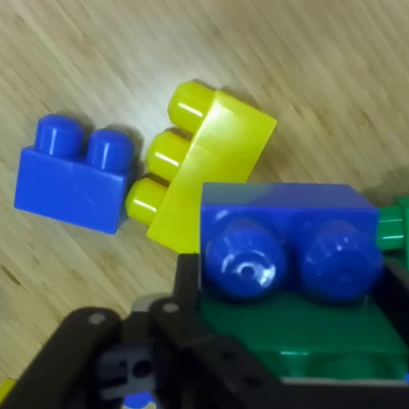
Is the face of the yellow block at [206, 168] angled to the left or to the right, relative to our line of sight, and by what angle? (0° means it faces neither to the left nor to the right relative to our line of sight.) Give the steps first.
Normal (right, down, forward): (-0.11, 0.29, -0.95)
Result: Left by 6 deg
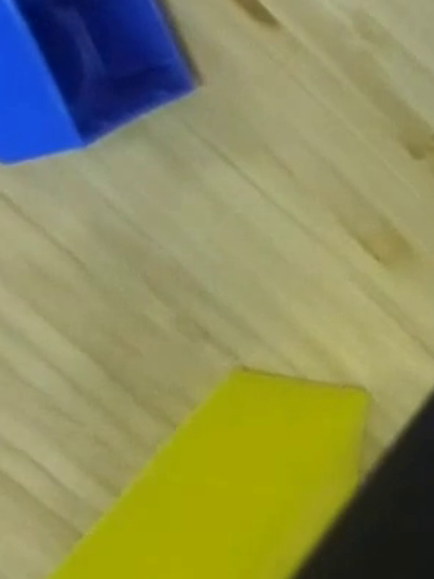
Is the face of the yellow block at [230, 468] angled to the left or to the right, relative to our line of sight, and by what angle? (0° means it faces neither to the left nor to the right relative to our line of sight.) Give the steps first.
Normal (right, down, forward): (0.06, -0.85, -0.53)
Result: Right by 3 deg
